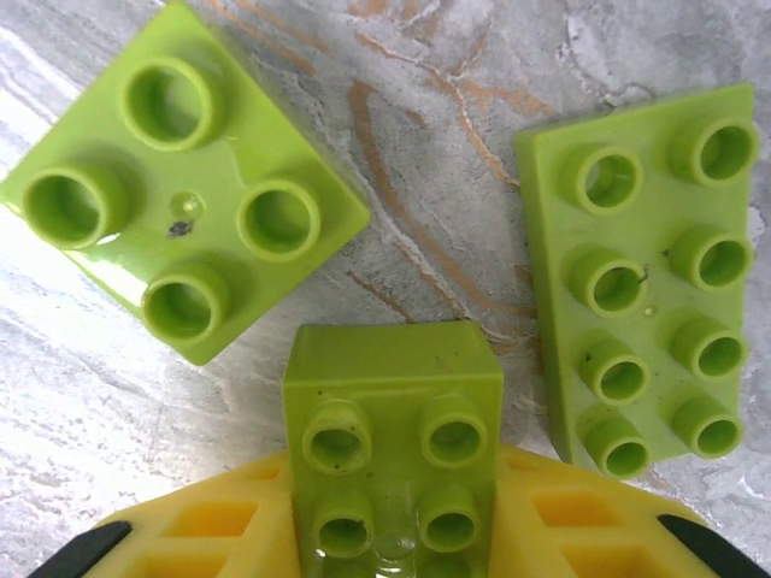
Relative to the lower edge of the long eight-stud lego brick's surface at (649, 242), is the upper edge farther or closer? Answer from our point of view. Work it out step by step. Normal (right, down, forward): x=0.03, y=0.34, z=-0.94
Result: closer
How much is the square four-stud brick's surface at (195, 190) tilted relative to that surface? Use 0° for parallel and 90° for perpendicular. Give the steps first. Normal (right, down, forward): x=0.07, y=0.31, z=-0.95
Other normal: x=0.03, y=0.34, z=-0.94
Result: 3 deg
